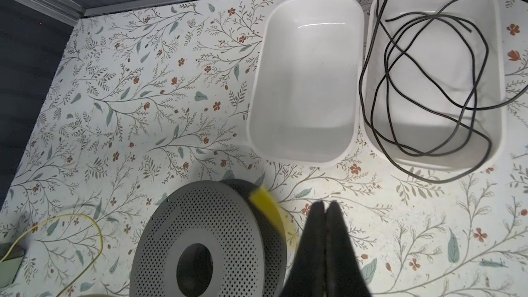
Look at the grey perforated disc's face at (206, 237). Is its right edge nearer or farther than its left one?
Nearer
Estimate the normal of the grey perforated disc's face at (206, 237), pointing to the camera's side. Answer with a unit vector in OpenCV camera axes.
x=-0.48, y=-0.08, z=-0.87
